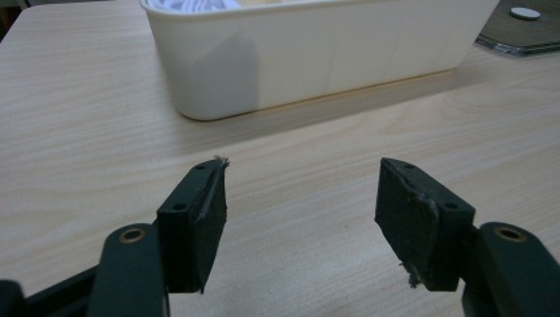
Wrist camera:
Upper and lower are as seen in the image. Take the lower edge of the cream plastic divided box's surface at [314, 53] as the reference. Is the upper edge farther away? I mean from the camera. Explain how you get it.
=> Normal (right, down, forward): [0.37, 0.71, -0.61]
Result: No.
